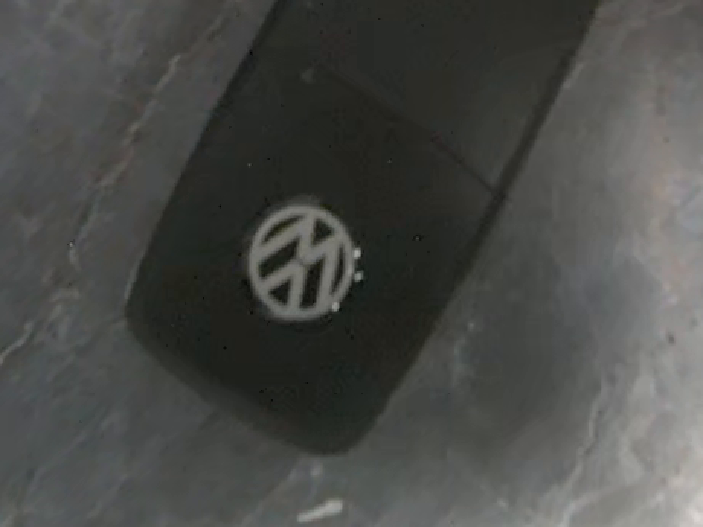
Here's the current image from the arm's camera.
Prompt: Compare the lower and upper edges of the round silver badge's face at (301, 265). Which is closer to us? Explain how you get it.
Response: Normal (right, down, forward): [0.02, 0.25, -0.97]
Result: The upper edge

